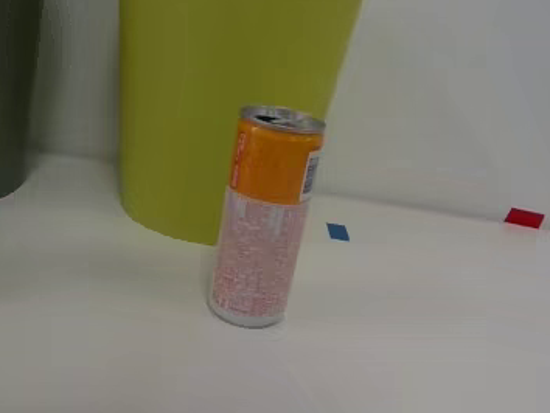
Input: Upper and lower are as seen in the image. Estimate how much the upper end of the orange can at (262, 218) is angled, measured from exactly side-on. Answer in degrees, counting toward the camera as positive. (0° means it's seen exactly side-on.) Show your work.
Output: Ends: upper (282, 108); lower (243, 327)
Axis, lower to upper (right, down, forward): x=0.17, y=-0.92, z=-0.36
Result: 24
